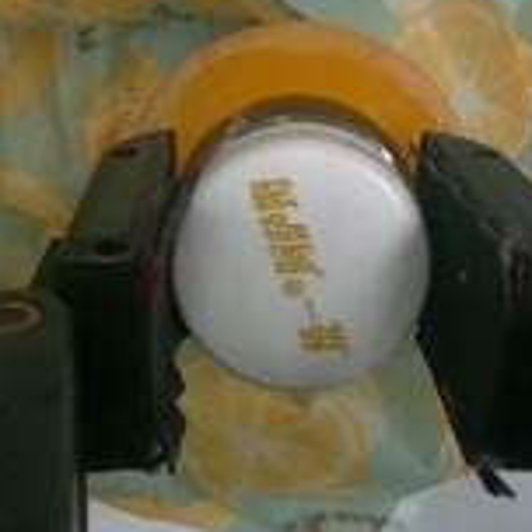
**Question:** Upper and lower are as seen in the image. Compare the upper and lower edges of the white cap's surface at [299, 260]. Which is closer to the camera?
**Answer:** Upper.

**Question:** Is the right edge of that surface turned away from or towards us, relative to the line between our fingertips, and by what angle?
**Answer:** 3° towards.

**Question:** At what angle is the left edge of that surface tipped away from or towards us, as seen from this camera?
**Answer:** 2° towards.

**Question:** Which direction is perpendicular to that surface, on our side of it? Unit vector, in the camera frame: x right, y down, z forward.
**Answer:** x=0.00, y=0.30, z=-0.95

